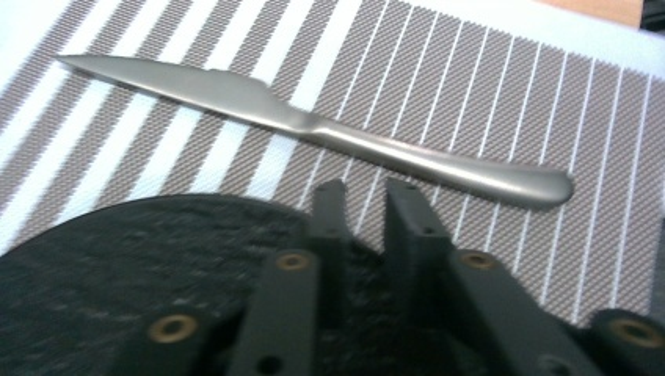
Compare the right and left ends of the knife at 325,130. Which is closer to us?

Right

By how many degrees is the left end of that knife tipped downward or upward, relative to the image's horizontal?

18 deg up

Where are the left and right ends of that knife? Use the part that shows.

59,43 and 565,210

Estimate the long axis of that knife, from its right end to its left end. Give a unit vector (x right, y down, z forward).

x=-0.94, y=-0.33, z=0.09

